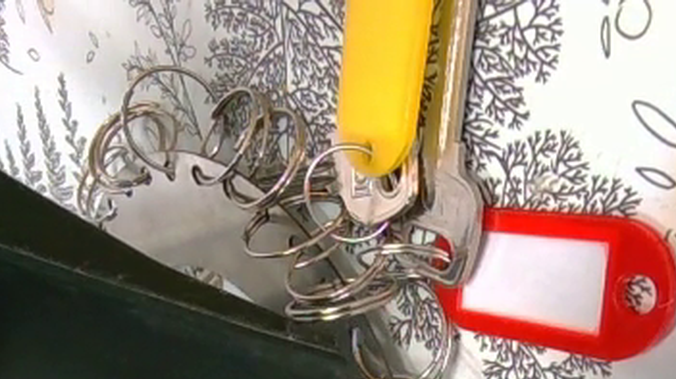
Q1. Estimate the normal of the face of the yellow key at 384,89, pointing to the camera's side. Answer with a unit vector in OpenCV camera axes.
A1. [-0.70, 0.03, -0.71]

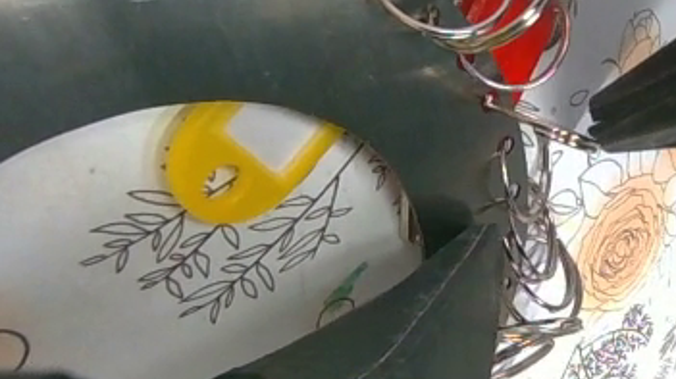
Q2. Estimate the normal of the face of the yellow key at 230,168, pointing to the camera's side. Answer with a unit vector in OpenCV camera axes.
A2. [0.53, 0.37, -0.76]

